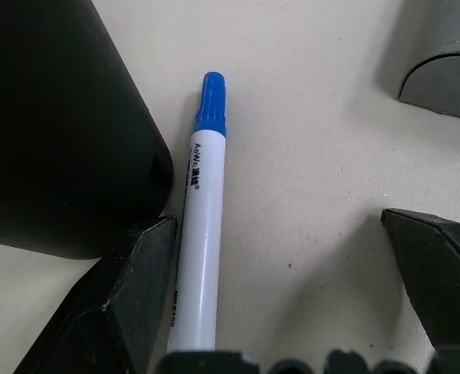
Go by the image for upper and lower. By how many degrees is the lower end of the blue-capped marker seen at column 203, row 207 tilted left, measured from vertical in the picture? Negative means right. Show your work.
Ends: lower column 191, row 352; upper column 214, row 72
Result: 5
